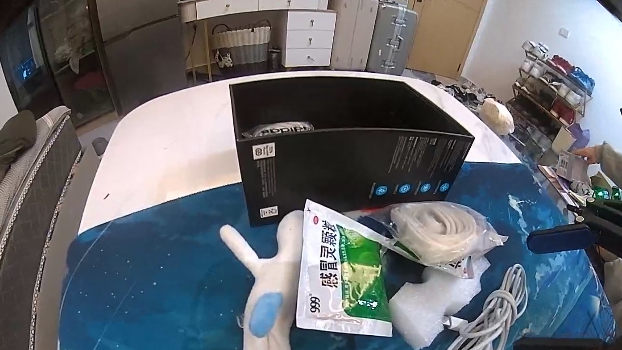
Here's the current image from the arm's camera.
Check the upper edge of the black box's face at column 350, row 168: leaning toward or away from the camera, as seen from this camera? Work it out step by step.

Normal (right, down, forward): (0.28, 0.59, -0.76)
Result: Toward.

